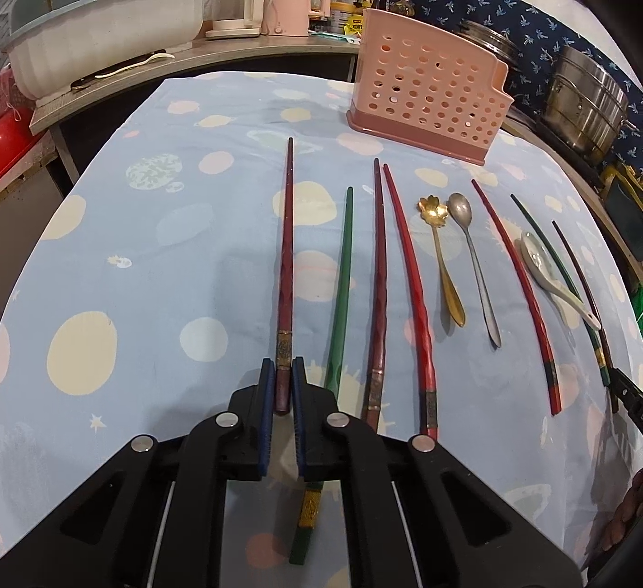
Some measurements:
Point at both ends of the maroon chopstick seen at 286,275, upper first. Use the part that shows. 290,137 and 281,414
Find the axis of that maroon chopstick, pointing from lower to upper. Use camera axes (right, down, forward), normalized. x=-0.04, y=-0.85, z=0.52
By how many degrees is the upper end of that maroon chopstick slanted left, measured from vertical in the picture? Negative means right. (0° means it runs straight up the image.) -2
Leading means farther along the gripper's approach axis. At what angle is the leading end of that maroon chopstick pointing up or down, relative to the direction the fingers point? 43 degrees up
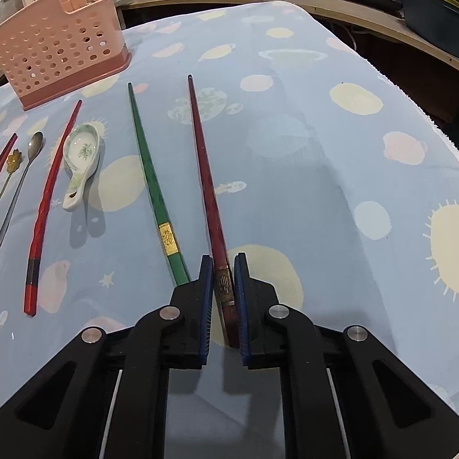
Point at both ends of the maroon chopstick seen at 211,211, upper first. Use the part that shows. 190,74 and 236,347
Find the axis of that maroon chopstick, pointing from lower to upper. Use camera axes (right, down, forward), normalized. x=-0.18, y=-0.84, z=0.51
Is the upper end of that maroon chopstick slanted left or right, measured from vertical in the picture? left
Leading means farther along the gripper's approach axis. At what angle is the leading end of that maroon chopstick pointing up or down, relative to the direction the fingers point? 37 degrees up
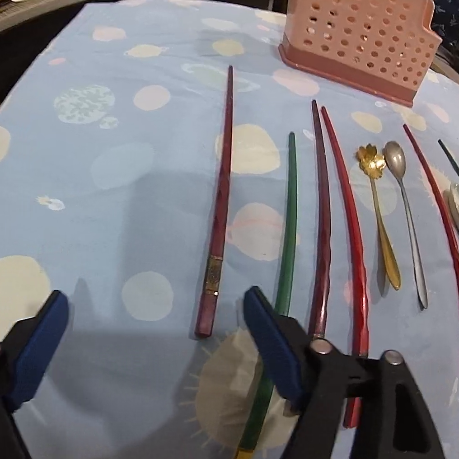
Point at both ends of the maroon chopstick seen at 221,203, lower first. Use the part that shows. 201,339 and 230,66
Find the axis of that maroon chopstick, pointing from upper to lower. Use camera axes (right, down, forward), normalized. x=-0.08, y=0.87, z=-0.49
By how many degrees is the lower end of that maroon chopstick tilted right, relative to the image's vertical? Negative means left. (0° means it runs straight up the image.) -6
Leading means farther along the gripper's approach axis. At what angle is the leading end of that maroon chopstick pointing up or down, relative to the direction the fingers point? 45 degrees up
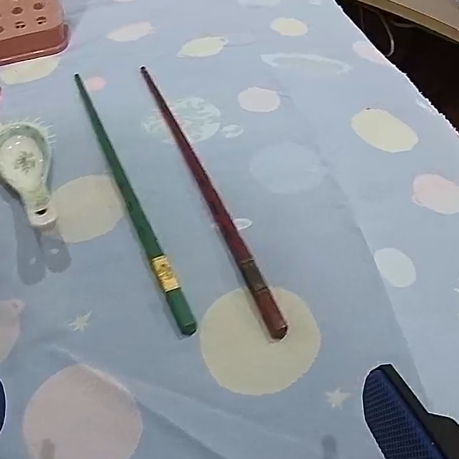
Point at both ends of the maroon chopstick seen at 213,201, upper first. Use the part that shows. 141,66 and 283,337
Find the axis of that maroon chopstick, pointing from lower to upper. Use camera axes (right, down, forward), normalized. x=-0.37, y=-0.72, z=0.59
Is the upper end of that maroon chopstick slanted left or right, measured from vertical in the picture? left
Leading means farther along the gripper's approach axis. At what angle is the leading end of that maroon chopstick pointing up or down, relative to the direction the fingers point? 37 degrees up
